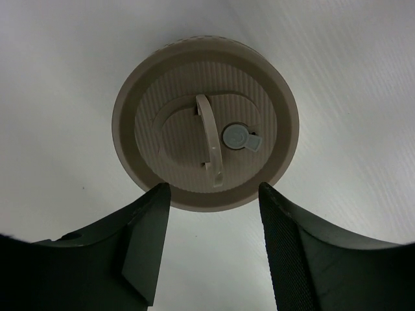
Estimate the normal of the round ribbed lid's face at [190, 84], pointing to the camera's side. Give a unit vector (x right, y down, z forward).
(-0.05, 0.47, -0.88)
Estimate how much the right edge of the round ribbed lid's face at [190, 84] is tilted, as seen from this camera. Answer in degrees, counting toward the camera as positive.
6
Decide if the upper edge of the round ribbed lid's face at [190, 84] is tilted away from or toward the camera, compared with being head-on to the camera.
Toward
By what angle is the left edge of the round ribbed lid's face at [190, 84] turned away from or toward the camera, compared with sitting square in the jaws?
Away by 1 deg
